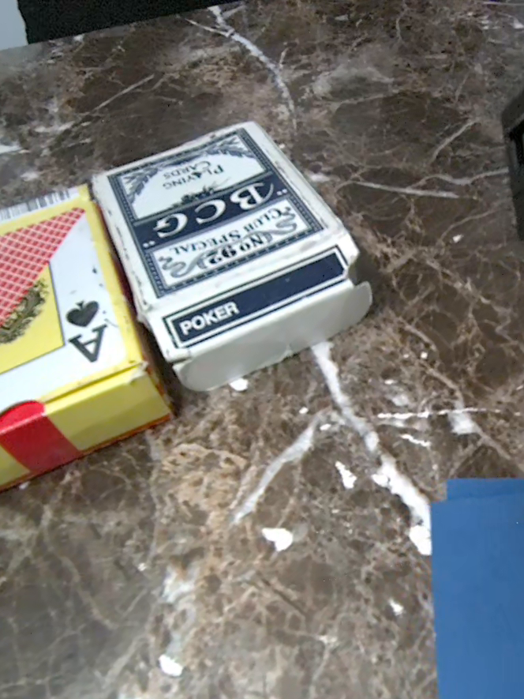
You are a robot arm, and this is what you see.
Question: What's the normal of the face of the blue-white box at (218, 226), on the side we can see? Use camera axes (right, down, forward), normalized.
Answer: x=-0.29, y=-0.71, z=-0.64

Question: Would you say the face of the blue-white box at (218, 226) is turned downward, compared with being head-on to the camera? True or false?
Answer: false

